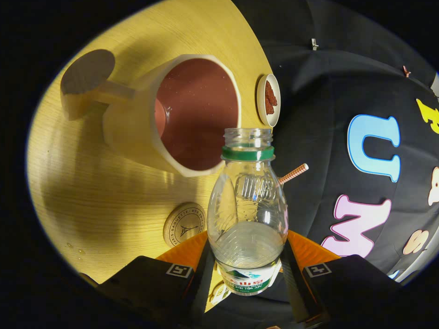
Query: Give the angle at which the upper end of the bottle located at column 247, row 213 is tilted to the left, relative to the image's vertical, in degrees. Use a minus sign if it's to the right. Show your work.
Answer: Ends: upper column 248, row 128; lower column 247, row 295
Result: -1
